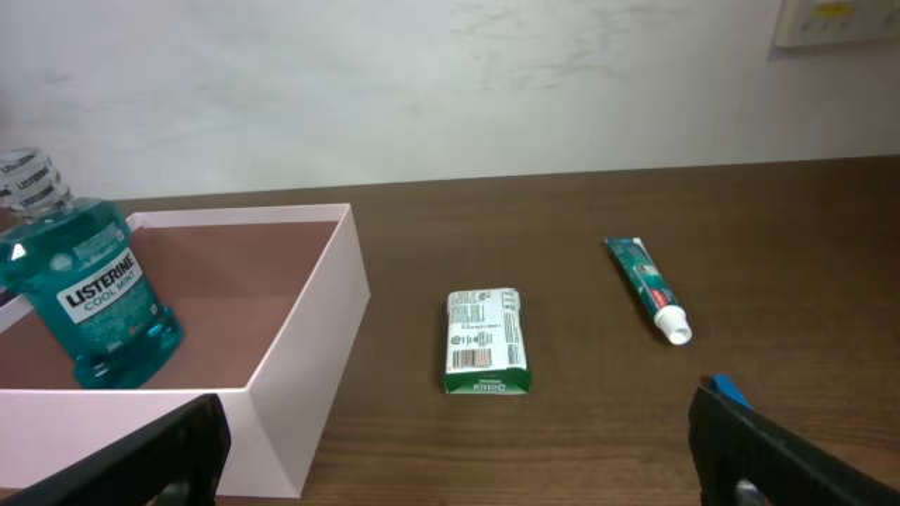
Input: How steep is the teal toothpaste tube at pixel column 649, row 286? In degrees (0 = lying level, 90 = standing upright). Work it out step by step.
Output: Ends: lower column 685, row 343; upper column 616, row 232
Axis, upper to lower (right, down, forward): [-0.02, 0.50, -0.86]
Up: [-0.08, -0.84, -0.53]
Result: 2°
